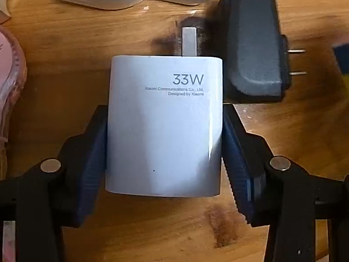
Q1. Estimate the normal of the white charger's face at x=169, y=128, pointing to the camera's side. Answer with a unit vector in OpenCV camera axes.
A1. (0.05, 0.03, -1.00)

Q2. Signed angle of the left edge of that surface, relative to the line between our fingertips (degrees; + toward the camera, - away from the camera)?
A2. 0

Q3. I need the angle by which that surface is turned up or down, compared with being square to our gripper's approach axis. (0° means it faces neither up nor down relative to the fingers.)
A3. Up by 32°

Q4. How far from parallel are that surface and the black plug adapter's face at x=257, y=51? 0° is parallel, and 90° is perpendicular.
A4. 6°

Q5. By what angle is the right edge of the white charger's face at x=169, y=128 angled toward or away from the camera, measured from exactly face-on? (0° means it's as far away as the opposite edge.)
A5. Away by 2°

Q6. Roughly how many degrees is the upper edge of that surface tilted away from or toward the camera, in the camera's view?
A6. Toward by 1°

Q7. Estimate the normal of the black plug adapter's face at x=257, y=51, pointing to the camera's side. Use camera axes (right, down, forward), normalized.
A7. (0.15, 0.06, -0.99)

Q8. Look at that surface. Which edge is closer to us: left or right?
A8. Left

